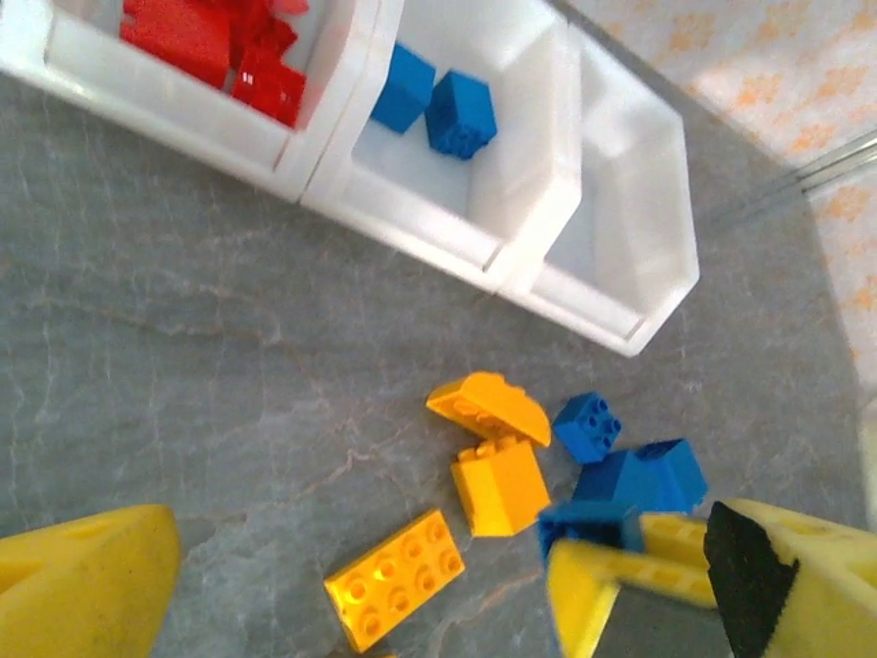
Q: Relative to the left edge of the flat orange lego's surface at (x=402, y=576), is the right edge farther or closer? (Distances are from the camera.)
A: Farther.
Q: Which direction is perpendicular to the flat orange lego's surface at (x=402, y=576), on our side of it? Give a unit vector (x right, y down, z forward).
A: x=0.56, y=-0.32, z=-0.76
